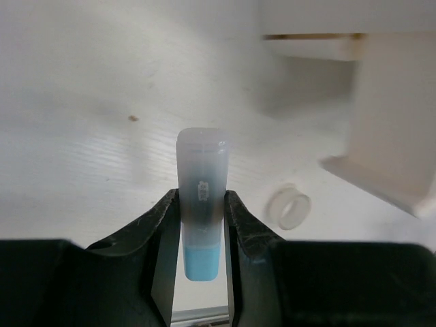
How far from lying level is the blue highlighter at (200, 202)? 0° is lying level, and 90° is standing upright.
4 degrees
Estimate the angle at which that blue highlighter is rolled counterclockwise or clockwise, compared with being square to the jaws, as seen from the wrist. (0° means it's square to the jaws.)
0 degrees
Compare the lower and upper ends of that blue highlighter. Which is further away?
lower
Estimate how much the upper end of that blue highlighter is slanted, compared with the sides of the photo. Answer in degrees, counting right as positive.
-1
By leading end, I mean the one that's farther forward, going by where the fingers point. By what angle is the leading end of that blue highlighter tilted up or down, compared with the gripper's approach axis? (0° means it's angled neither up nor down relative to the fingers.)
up by 66 degrees
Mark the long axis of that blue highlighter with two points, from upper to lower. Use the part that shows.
(198, 128) and (202, 281)
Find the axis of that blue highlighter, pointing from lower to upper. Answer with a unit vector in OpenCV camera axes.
(0.01, -0.90, -0.44)
